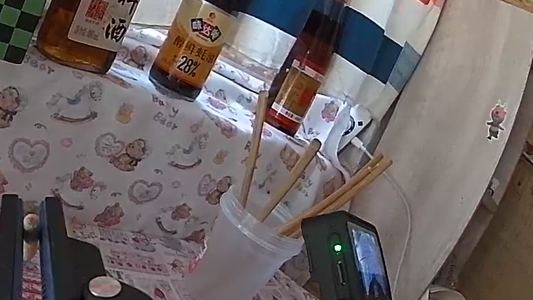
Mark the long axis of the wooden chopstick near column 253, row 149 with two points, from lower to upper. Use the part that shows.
column 240, row 207 and column 263, row 90
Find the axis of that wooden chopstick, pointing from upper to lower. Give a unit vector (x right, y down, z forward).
[-0.17, 0.74, 0.65]
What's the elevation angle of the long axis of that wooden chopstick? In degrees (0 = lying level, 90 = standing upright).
56 degrees
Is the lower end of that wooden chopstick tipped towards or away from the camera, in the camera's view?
away from the camera
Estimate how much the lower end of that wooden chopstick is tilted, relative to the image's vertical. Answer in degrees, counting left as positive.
11
